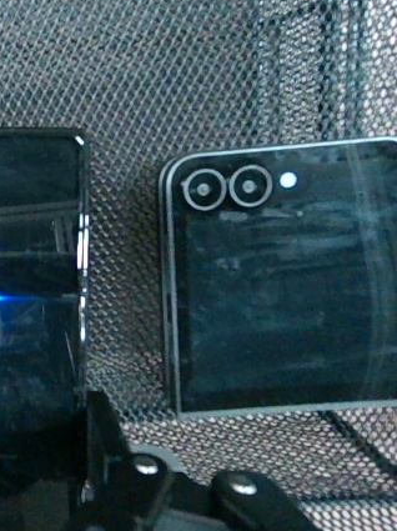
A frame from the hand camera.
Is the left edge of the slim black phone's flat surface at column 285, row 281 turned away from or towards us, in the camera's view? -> Towards
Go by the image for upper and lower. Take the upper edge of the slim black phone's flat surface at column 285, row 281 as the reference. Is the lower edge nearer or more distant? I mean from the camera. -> More distant
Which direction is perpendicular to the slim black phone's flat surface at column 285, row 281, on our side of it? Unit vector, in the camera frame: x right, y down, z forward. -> (0.33, 0.20, -0.92)
